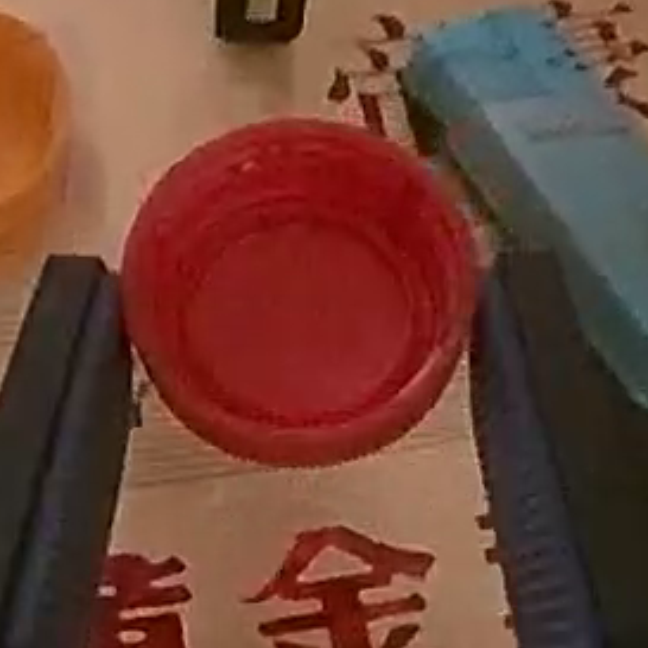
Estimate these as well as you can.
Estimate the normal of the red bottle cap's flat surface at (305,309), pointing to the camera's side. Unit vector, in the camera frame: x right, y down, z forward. [0.09, -0.15, -0.98]
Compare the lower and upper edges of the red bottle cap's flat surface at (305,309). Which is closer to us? Lower
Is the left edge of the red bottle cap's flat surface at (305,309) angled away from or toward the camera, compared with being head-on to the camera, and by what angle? 5° toward
